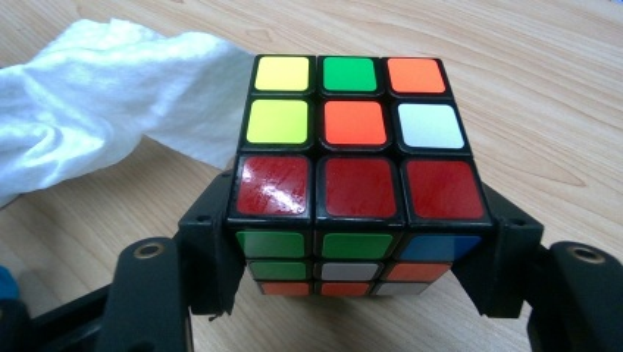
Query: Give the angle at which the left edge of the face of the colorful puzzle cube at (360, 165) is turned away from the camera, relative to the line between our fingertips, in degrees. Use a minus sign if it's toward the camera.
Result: 0
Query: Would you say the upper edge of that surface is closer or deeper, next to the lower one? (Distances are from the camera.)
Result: deeper
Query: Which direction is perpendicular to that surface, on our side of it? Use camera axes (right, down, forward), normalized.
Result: (0.01, -0.53, -0.85)
